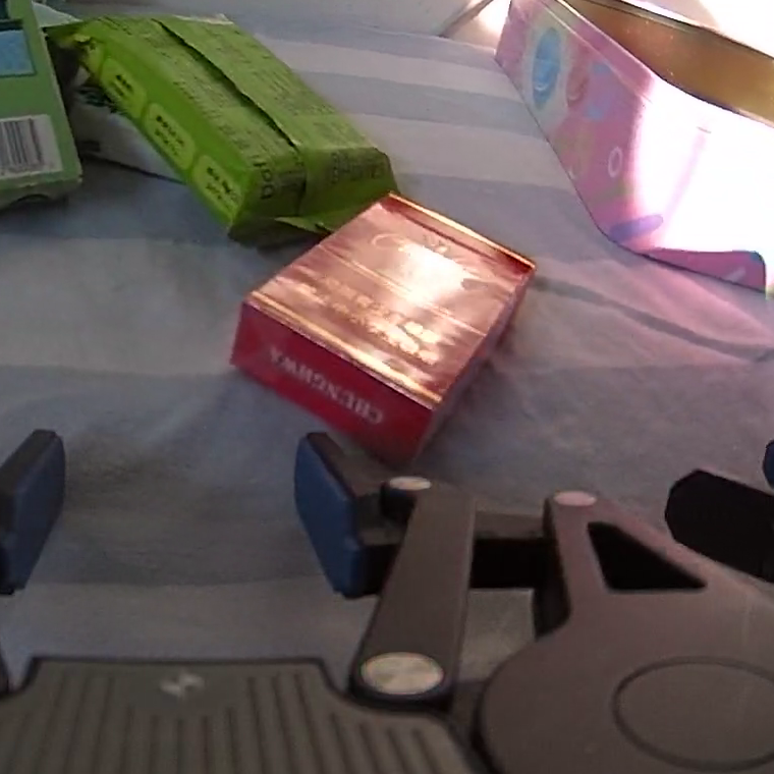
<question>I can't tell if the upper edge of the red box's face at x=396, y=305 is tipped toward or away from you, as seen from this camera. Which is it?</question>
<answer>Away.</answer>
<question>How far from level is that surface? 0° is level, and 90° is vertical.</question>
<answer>1 degree.</answer>
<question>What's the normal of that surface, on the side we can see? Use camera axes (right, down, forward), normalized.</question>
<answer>(0.29, -0.70, -0.65)</answer>
